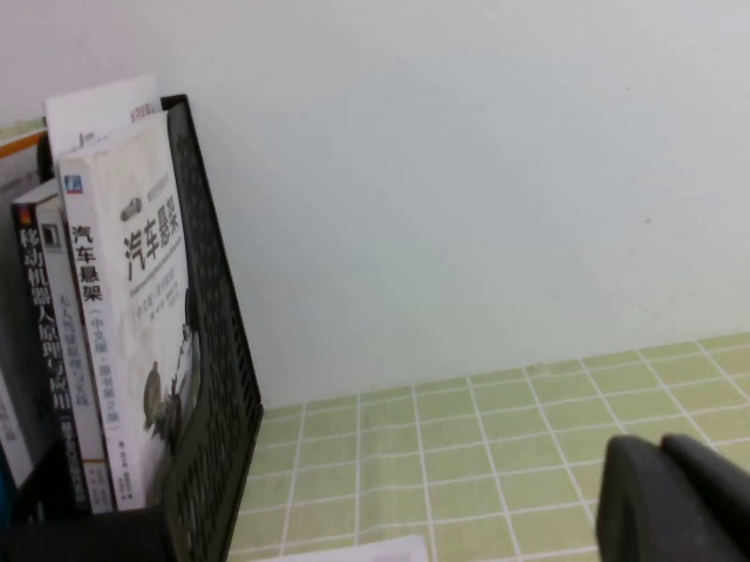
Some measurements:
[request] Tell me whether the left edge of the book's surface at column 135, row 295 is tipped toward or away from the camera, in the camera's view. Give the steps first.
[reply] Normal (right, down, forward): x=1.00, y=-0.03, z=-0.02
Result: toward the camera
